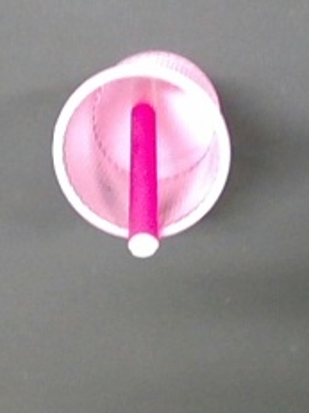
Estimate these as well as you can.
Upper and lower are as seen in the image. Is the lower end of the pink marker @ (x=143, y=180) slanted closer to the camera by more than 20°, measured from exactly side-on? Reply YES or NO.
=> YES
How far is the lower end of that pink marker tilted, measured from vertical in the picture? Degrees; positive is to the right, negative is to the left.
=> 1
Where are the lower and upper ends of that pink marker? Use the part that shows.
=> (x=145, y=256) and (x=142, y=102)
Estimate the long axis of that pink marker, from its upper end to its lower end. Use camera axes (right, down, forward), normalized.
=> x=0.02, y=0.80, z=-0.59
